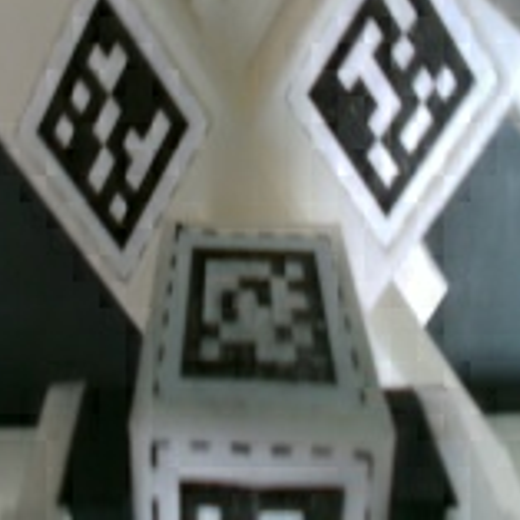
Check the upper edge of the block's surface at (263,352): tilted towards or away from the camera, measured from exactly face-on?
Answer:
away
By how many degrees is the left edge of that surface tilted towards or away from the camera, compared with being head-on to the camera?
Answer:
towards by 4 deg
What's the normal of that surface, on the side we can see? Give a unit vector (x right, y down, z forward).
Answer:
(0.04, -0.85, -0.53)
